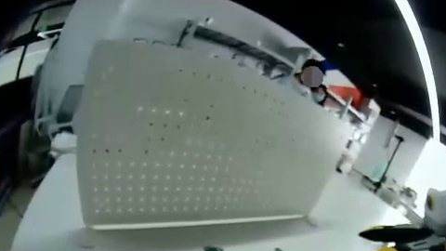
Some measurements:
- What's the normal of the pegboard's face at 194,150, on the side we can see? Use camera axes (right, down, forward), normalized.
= x=0.37, y=0.25, z=-0.90
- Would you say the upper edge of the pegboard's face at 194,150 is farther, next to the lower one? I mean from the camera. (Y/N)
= N
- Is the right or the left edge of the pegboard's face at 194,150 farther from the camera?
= The right edge.
